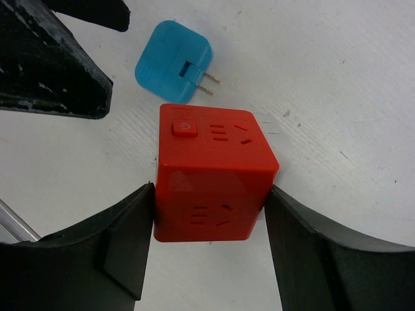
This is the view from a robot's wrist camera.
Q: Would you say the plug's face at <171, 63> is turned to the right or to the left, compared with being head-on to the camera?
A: Left
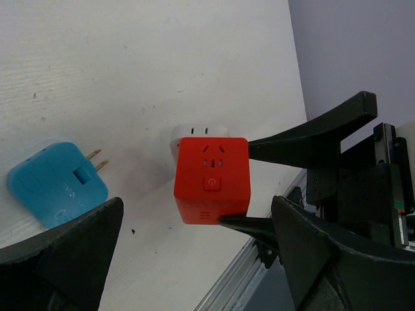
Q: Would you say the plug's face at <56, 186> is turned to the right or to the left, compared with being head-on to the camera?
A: Right
